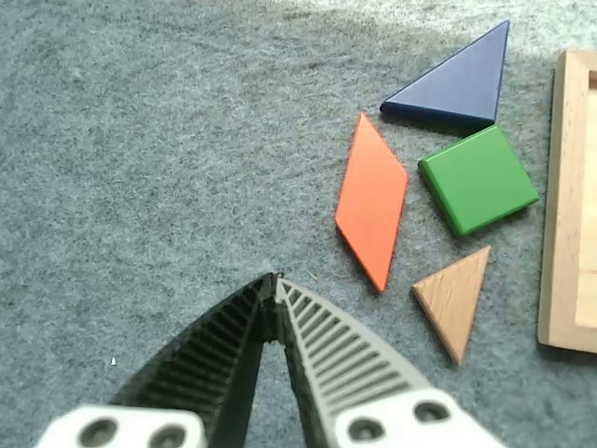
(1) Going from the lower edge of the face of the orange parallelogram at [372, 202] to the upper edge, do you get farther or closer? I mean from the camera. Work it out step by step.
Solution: Normal (right, down, forward): (-0.08, -0.15, -0.99)
Result: farther
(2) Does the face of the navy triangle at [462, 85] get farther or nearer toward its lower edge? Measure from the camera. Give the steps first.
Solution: Normal (right, down, forward): (-0.07, -0.15, -0.99)
Result: nearer
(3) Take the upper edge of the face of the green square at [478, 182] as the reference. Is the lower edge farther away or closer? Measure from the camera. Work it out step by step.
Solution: Normal (right, down, forward): (-0.07, -0.15, -0.99)
Result: closer
